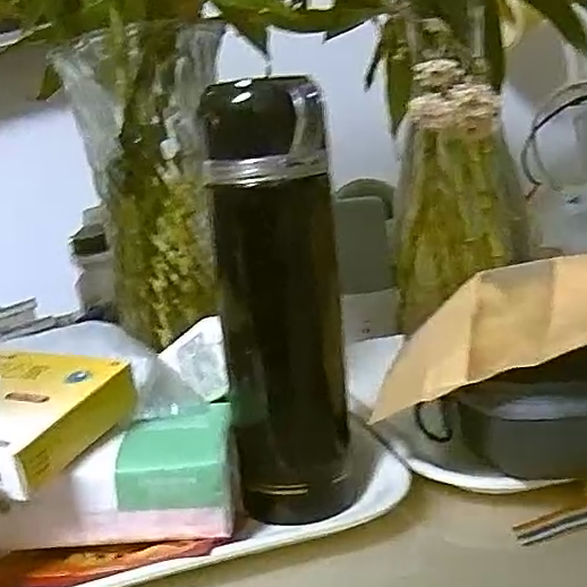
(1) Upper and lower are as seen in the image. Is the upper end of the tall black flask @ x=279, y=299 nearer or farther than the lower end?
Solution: nearer
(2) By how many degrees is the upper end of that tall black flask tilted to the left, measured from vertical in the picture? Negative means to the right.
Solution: 5
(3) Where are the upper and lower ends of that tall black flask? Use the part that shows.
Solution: x=261, y=78 and x=298, y=523
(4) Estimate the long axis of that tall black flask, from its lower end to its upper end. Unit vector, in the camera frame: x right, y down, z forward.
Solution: [-0.08, -0.98, -0.21]
